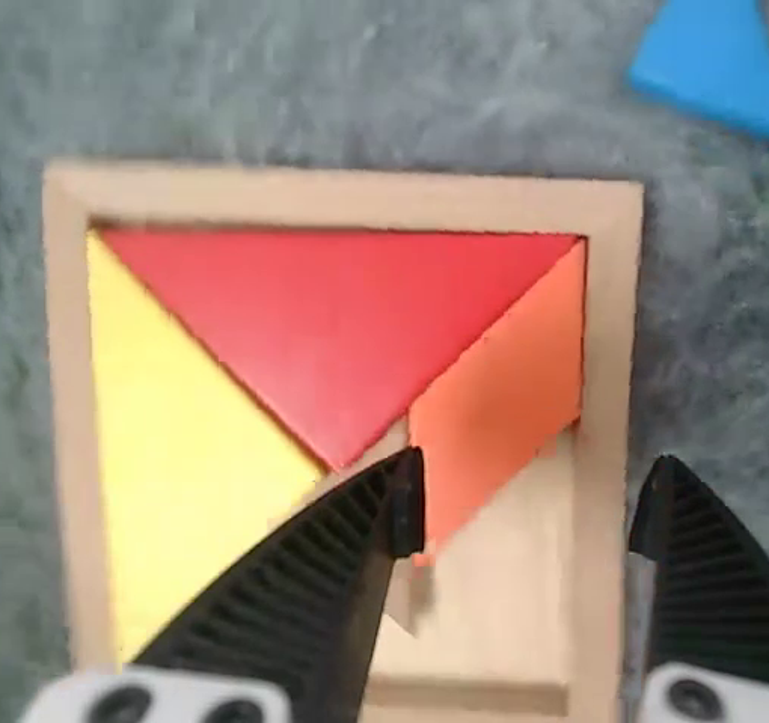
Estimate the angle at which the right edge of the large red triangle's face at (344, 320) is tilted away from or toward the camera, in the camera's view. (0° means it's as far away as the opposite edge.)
Toward the camera by 15 degrees.
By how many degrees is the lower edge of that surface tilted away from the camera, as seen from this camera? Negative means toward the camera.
3
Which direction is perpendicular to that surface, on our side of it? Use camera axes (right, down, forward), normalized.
(-0.21, 0.11, -0.97)
